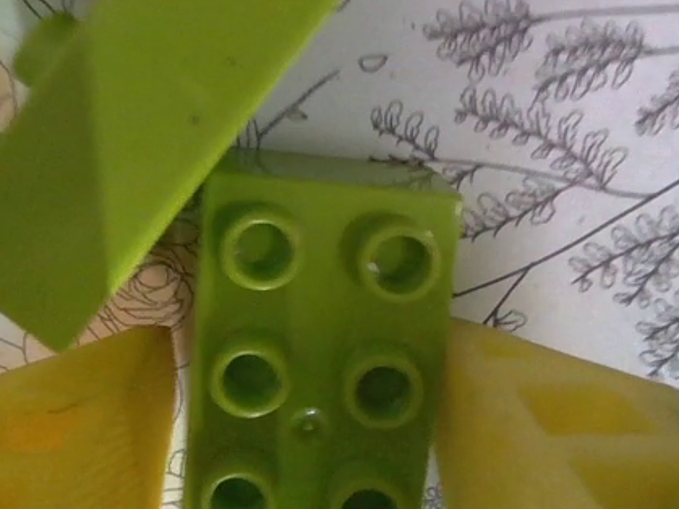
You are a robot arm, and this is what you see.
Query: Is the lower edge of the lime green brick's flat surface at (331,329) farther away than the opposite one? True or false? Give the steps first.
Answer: Normal (right, down, forward): (0.06, 0.33, -0.94)
Result: true
